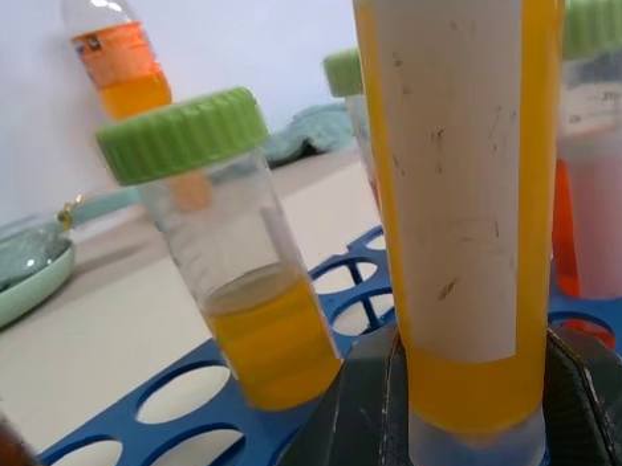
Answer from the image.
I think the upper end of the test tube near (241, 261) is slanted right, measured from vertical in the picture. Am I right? No
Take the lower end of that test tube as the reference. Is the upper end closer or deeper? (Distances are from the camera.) Closer
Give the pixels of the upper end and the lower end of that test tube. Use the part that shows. (168, 106) and (307, 400)
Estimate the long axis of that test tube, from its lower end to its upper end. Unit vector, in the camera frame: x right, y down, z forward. [-0.33, -0.88, -0.34]
